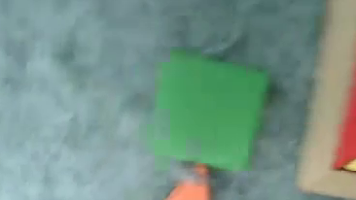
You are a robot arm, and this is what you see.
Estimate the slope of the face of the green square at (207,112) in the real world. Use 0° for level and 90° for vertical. 11 degrees.
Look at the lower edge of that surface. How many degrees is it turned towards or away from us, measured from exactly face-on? 6 degrees away from us.
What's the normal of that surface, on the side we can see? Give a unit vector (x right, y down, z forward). x=-0.16, y=0.09, z=-0.98
